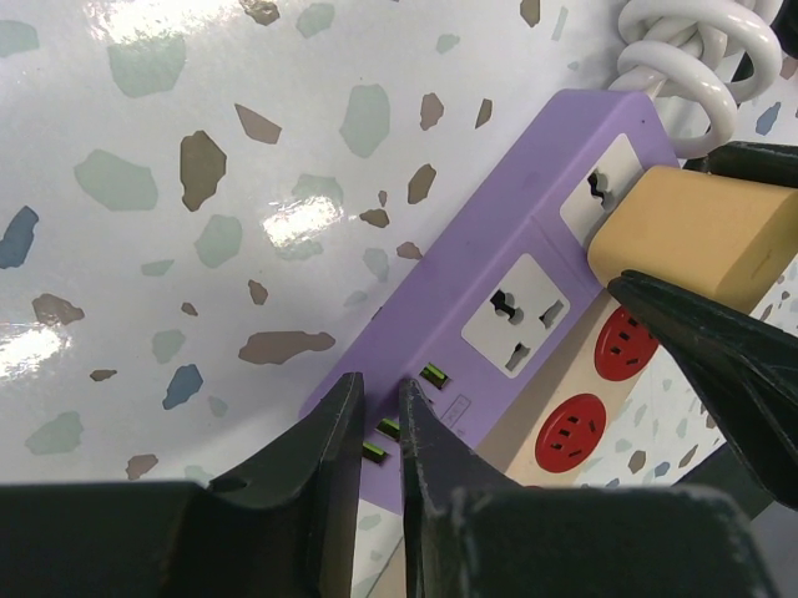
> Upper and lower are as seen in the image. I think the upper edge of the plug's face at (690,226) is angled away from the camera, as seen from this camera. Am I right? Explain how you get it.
Normal (right, down, forward): x=-0.60, y=-0.51, z=-0.61
Result: Yes.
